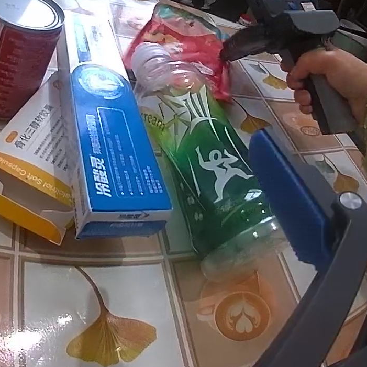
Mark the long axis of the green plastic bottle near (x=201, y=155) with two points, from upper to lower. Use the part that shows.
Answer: (x=147, y=41) and (x=251, y=268)
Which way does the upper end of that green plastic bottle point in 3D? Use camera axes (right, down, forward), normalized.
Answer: [-0.33, -0.83, 0.45]
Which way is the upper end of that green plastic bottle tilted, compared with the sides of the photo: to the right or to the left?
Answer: left
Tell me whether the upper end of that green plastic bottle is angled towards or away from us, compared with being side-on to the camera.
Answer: away
